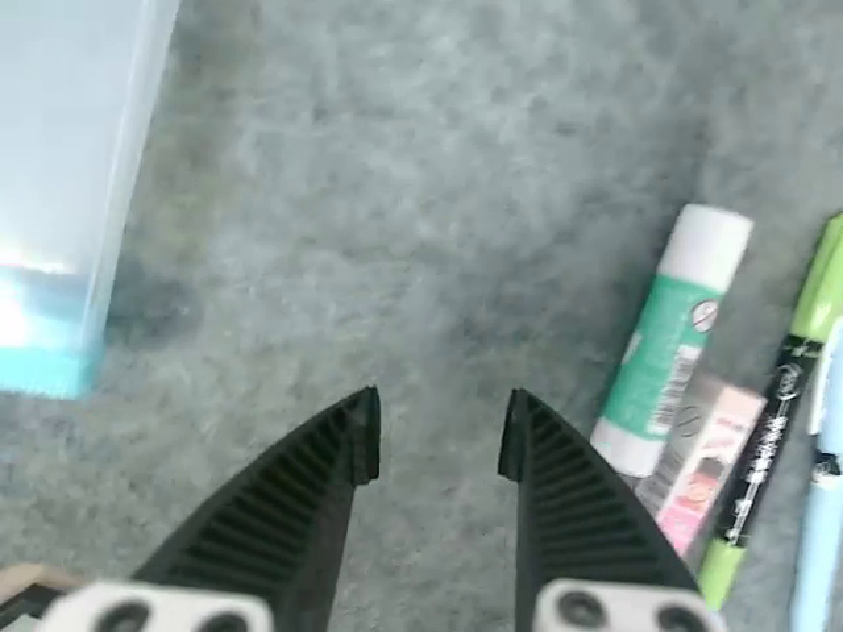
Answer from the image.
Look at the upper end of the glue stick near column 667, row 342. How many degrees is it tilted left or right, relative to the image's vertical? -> 22° right
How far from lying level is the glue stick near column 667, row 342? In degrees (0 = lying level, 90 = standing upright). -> 1°
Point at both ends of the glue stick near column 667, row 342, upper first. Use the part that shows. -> column 723, row 209 and column 615, row 470
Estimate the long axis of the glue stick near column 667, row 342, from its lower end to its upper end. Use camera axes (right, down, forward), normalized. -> x=0.33, y=-0.93, z=-0.14
